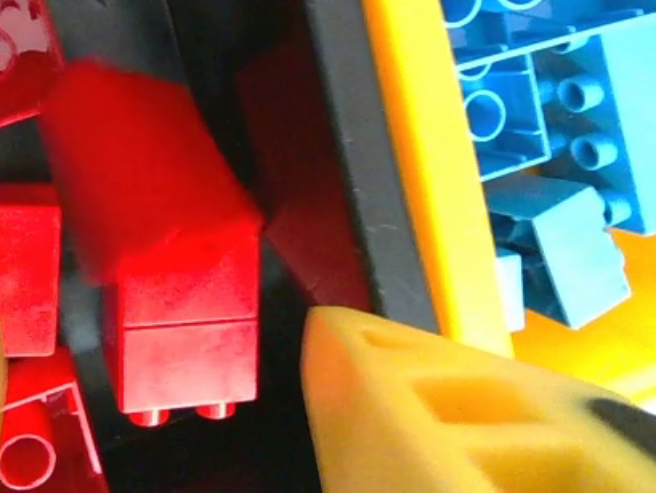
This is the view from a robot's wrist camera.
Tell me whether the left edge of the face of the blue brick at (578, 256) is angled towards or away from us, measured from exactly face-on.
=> Towards us
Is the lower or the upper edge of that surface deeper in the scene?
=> The lower edge
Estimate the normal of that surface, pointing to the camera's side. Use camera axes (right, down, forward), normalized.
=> x=0.43, y=0.23, z=-0.87
